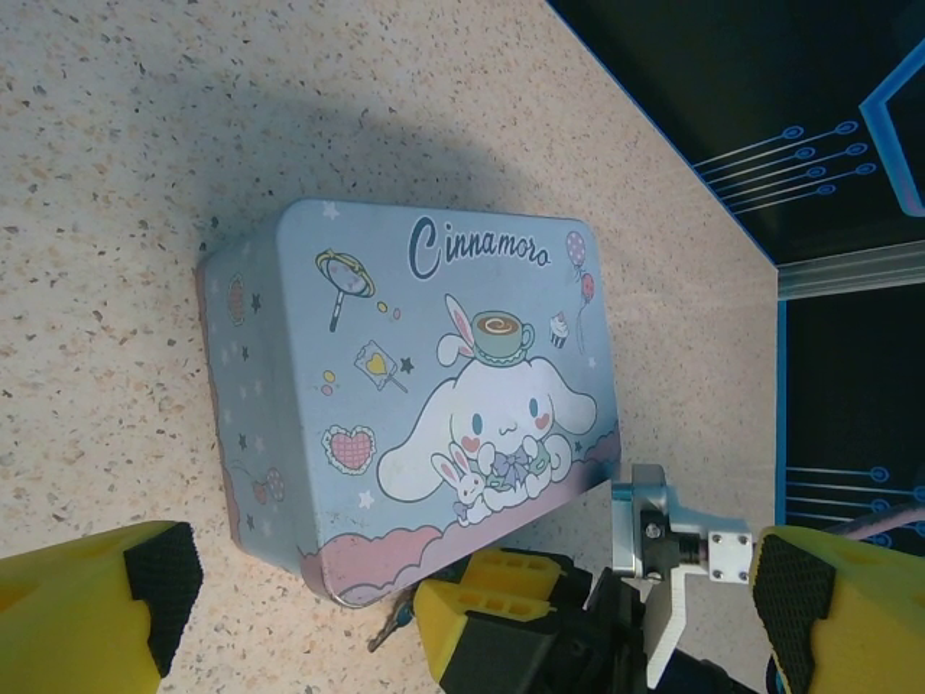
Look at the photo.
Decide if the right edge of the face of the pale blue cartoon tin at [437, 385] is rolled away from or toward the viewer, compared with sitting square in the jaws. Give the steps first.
Normal (right, down, forward): x=0.69, y=-0.07, z=-0.72
Line between the fingertips: x=1.00, y=0.00, z=-0.02
Result: away

